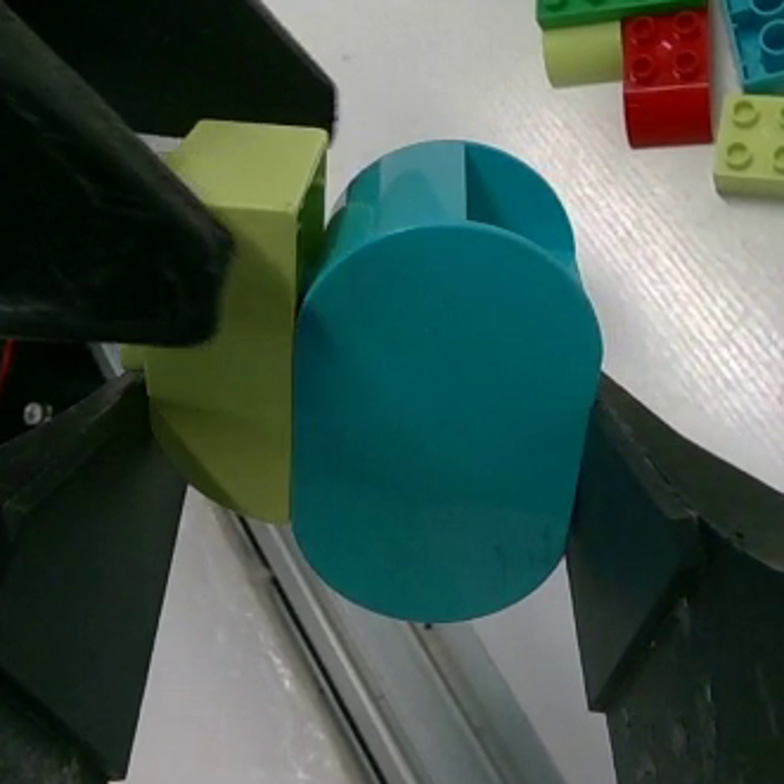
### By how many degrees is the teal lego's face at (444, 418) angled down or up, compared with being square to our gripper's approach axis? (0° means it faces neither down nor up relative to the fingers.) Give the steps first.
Normal (right, down, forward): [-0.01, 0.52, -0.85]
Fingers: [0.02, -0.85, 0.53]
Result: Up by 26 deg.

